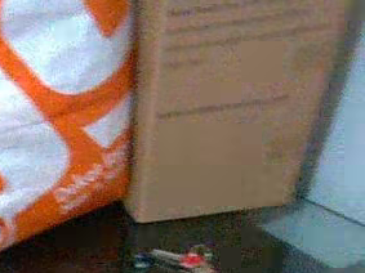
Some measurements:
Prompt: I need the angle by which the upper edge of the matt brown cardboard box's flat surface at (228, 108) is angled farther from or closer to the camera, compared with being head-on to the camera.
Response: Closer by 21°

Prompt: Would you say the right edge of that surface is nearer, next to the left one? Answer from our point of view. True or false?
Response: False

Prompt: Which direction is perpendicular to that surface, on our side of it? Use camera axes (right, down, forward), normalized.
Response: [0.42, 0.35, -0.84]

